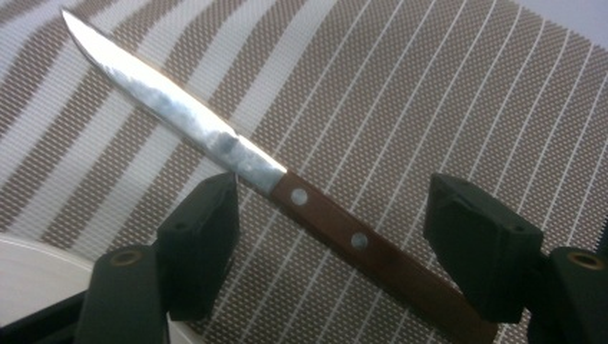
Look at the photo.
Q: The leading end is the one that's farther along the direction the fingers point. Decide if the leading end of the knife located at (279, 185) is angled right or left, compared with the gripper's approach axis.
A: left
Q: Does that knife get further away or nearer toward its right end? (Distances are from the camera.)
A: nearer
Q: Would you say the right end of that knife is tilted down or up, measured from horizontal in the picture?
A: down
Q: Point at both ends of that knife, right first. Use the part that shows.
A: (490, 343) and (57, 16)
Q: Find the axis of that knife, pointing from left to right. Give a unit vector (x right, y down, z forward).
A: [0.80, 0.60, -0.07]
